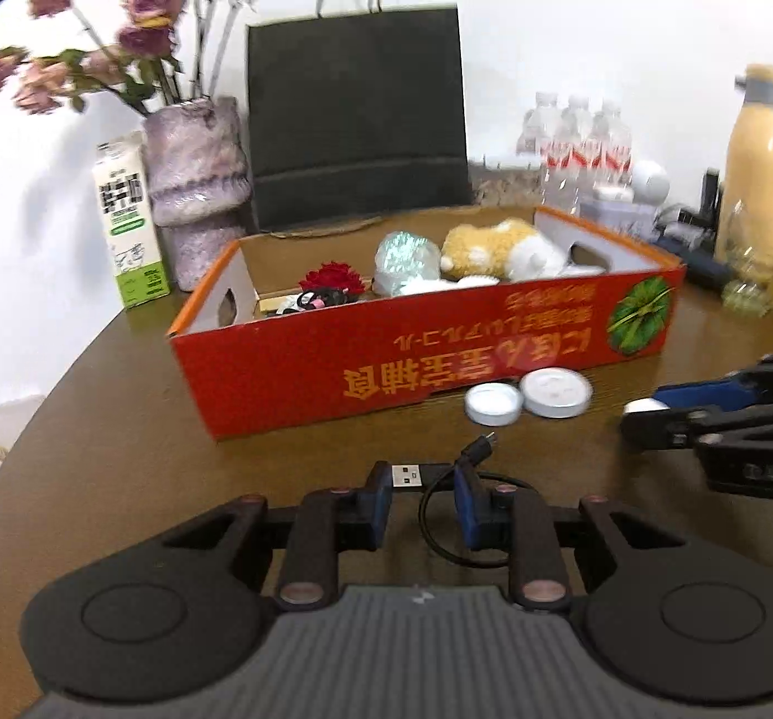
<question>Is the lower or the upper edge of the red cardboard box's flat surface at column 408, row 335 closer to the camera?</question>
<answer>upper</answer>
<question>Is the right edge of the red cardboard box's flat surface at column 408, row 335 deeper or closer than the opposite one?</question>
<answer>deeper</answer>
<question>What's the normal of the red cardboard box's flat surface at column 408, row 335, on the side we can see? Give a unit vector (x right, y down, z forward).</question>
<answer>x=0.19, y=0.53, z=-0.83</answer>
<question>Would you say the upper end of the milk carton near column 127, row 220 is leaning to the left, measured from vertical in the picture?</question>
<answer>yep</answer>
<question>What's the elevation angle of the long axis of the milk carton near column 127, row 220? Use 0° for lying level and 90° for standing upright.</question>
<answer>88 deg</answer>
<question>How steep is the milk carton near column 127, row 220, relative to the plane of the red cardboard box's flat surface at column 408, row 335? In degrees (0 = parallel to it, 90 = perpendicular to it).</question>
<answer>5 deg</answer>
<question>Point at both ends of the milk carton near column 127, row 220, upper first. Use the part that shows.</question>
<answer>column 115, row 137 and column 146, row 302</answer>
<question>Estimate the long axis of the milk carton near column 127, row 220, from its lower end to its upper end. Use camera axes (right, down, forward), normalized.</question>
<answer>x=-0.10, y=-0.88, z=-0.47</answer>
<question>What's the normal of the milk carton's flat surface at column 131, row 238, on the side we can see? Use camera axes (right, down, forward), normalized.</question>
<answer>x=0.37, y=0.42, z=-0.83</answer>
